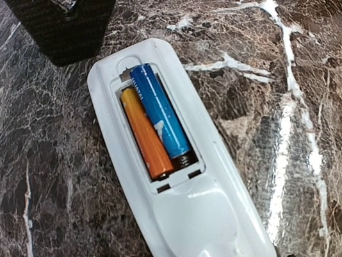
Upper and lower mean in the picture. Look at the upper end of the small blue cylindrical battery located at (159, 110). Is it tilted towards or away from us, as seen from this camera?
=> away
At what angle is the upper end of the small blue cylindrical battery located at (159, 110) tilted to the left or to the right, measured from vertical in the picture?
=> left by 26°
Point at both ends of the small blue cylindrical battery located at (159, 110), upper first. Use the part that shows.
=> (138, 65) and (181, 155)
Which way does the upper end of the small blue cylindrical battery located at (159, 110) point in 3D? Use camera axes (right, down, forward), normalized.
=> (-0.44, -0.87, 0.22)
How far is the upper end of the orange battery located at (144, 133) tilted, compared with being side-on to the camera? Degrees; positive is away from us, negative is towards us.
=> 23
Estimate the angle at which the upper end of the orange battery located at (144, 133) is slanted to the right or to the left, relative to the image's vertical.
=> left by 24°
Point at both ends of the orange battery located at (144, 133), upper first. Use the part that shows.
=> (125, 89) and (164, 176)
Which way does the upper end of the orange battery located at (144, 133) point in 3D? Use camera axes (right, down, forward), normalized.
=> (-0.42, -0.84, 0.34)
